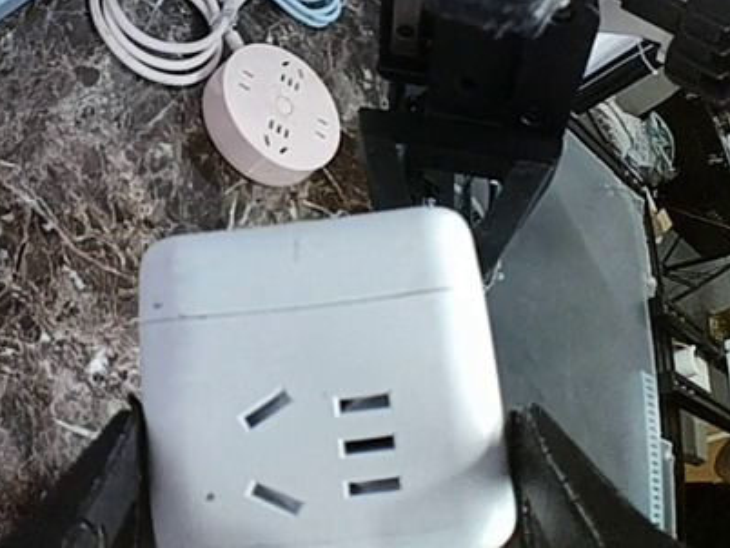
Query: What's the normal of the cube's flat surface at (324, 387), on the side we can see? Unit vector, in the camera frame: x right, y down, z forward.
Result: (0.01, -0.19, -0.98)
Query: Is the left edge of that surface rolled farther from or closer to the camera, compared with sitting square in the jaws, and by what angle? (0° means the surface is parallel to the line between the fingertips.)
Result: 2° farther.
